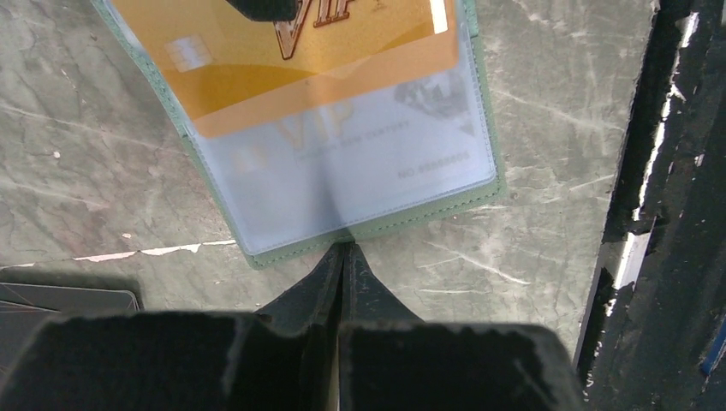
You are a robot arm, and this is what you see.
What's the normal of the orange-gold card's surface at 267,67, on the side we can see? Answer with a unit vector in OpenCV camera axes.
x=0.11, y=0.61, z=-0.78
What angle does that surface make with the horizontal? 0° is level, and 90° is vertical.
12°
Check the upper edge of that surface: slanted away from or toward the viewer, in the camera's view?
toward
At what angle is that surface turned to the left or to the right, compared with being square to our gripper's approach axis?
right by 7°
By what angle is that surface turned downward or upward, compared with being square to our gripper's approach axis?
up by 13°
